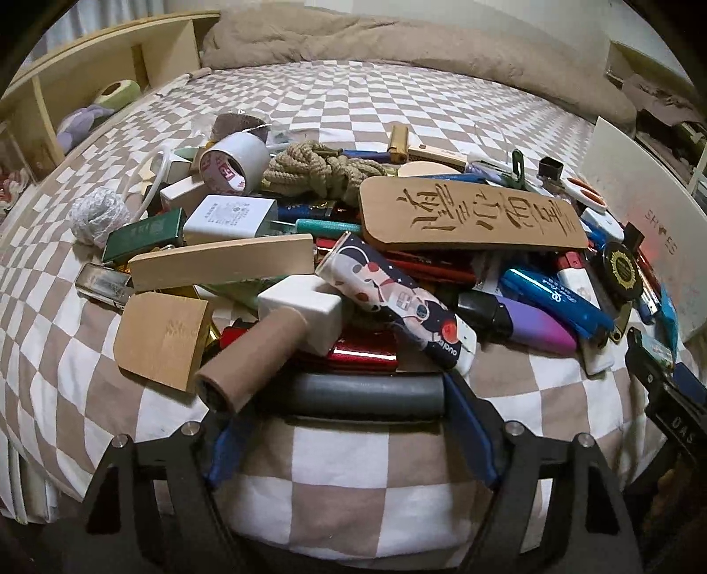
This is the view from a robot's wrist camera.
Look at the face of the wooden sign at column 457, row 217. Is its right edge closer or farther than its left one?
farther
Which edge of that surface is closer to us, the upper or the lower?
lower
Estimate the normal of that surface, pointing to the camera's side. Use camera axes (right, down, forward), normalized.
[0.10, -0.37, -0.92]
